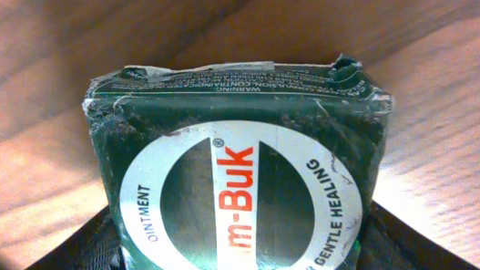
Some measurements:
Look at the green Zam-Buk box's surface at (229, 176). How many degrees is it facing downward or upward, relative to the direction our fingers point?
2 deg upward

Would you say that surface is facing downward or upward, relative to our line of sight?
downward

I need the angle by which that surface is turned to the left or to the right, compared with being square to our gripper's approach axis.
3 deg to the left

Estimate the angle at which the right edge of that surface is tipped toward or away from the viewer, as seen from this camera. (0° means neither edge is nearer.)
4 deg toward the viewer

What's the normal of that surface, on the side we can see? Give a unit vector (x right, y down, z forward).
x=-0.03, y=0.47, z=-0.88

